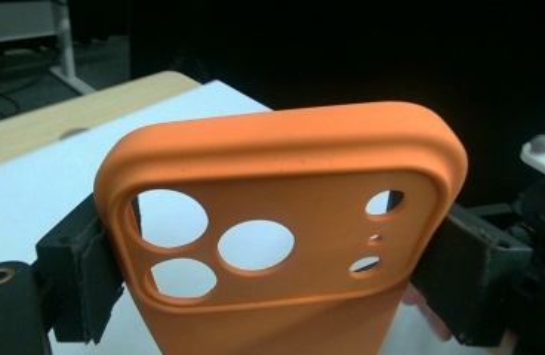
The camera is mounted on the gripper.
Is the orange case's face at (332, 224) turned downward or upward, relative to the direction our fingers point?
down
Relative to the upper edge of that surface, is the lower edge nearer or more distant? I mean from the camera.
more distant
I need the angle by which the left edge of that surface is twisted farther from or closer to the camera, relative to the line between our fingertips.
2° closer
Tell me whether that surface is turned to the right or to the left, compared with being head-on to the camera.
right
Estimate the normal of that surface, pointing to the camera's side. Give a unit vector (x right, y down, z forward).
(0.13, 0.57, -0.81)
